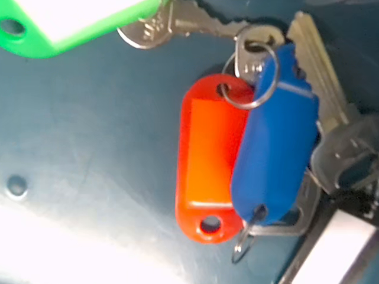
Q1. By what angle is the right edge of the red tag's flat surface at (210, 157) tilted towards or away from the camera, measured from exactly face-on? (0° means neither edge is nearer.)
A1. away by 5 degrees

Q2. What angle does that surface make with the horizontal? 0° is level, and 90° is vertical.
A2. 2 degrees

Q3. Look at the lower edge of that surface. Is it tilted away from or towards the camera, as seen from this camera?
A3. away

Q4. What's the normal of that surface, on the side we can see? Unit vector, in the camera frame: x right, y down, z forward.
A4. x=0.04, y=0.21, z=-0.98

